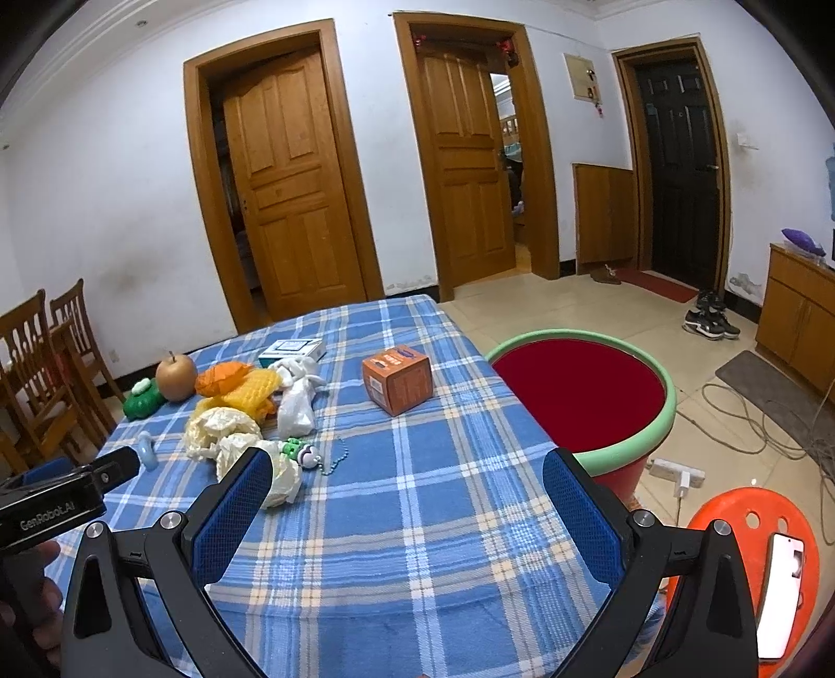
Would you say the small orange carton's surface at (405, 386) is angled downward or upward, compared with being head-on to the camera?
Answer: downward
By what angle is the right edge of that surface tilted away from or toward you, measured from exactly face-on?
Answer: 35 degrees away from me
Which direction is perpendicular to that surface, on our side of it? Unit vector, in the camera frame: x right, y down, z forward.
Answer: x=0.56, y=0.25, z=-0.79
